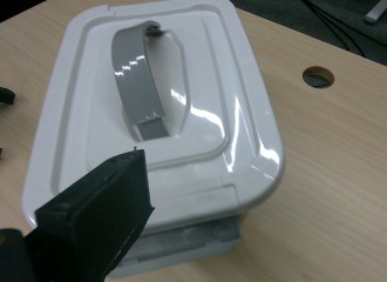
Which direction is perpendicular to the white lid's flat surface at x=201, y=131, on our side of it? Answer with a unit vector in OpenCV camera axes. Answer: (-0.24, -0.51, -0.83)
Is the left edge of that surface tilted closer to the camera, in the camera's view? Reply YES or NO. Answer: NO
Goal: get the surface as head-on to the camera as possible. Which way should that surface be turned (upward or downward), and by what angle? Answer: turn it downward by 33 degrees
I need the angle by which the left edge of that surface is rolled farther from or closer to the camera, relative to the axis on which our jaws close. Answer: farther from the camera by 4 degrees
